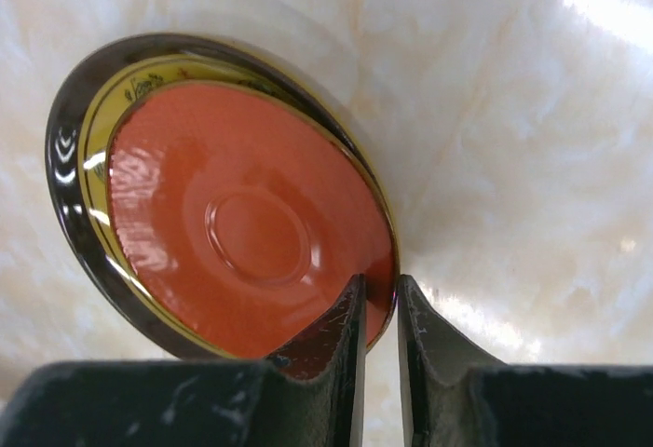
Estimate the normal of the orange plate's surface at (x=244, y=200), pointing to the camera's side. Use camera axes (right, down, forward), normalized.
x=-0.36, y=0.39, z=-0.85
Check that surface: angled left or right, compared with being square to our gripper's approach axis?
left
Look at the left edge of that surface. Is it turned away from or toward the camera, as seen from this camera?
away
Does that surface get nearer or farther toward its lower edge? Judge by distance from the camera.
farther
